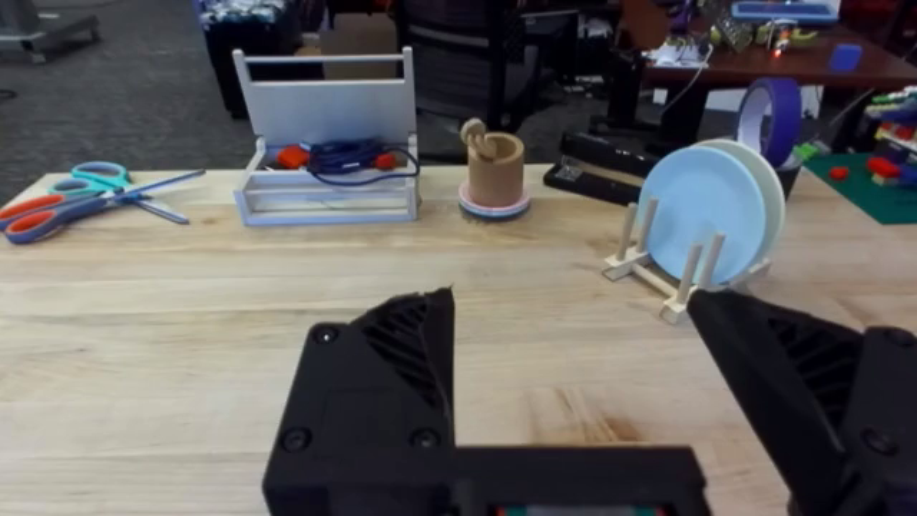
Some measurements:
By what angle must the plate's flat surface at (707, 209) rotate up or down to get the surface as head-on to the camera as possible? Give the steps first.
Normal (right, down, forward): (-0.82, 0.18, -0.54)
Result: Turn it 8° up
